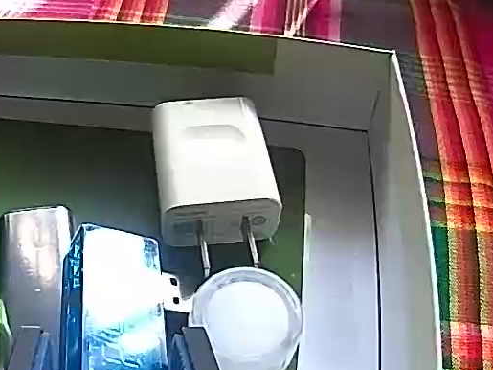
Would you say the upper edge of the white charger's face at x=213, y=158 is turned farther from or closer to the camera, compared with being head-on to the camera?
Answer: Farther.
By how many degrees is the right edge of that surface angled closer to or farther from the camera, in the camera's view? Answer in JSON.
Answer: {"direction": "farther", "degrees": 5}
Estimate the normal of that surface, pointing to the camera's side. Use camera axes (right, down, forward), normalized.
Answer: [0.11, -0.63, -0.77]
